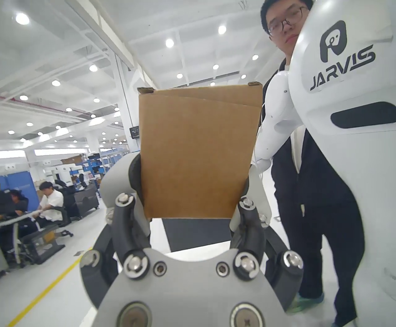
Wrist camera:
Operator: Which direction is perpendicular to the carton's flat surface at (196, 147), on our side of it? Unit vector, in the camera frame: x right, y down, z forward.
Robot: (0.08, 0.16, -0.98)
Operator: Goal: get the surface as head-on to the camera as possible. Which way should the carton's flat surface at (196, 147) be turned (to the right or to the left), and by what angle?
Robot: turn it to the left by 4°
